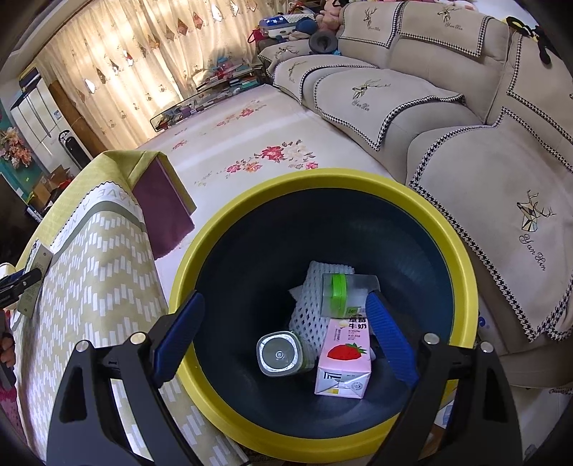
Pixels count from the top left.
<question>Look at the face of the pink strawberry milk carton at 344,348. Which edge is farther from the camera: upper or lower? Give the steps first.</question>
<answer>Normal (right, down, forward): (-0.12, -0.98, -0.13)
Result: upper</answer>
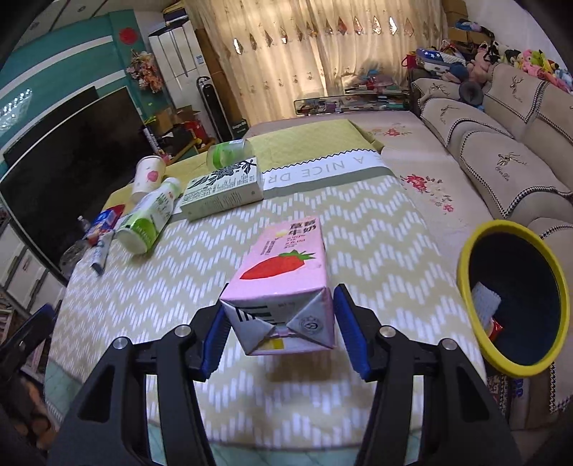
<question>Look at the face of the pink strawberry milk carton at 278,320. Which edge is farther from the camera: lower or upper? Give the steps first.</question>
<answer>Normal (right, down, forward): (-0.12, 0.28, -0.95)
Result: lower</answer>
